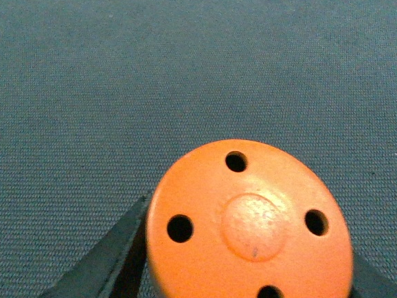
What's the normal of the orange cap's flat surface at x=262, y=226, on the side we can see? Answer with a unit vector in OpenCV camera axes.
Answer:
x=0.07, y=-0.45, z=-0.89
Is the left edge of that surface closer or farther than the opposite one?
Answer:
Closer
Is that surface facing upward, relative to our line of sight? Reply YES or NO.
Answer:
YES
